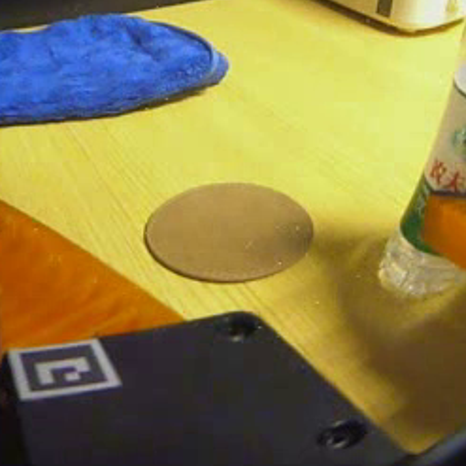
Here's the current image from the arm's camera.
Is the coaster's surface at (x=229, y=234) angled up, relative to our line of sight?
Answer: Yes
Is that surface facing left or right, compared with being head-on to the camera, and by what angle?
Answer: Right by 11°
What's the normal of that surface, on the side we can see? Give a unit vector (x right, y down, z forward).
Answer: [0.13, -0.75, -0.65]
